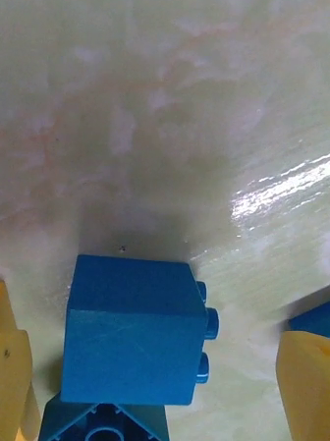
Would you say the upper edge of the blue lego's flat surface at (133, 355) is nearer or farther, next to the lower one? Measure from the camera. nearer
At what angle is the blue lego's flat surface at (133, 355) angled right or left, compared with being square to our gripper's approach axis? 6° right
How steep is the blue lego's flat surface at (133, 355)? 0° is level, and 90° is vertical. 1°
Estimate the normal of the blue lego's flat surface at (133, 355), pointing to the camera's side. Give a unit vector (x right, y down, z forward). x=0.12, y=0.34, z=-0.93
